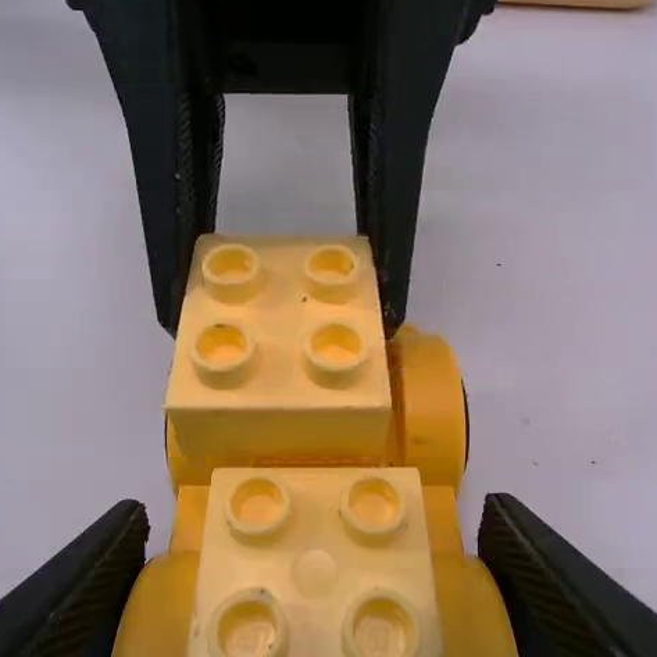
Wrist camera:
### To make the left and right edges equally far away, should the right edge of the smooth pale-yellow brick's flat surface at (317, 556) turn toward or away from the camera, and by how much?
turn it 2° toward the camera

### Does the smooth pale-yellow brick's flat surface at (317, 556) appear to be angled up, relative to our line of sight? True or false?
true

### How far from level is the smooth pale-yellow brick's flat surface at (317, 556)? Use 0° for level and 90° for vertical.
1°

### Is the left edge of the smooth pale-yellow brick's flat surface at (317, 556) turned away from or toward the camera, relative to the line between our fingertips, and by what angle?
3° toward

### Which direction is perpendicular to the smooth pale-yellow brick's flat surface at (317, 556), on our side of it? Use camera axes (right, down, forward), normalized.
[0.05, -0.67, -0.74]

